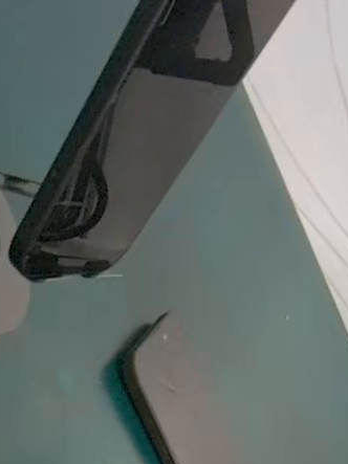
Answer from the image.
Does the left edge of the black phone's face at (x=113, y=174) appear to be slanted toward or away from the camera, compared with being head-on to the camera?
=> Toward the camera.
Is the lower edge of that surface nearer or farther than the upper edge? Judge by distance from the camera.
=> Farther.
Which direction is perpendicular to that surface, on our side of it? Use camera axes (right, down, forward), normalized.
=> (0.58, 0.58, -0.57)
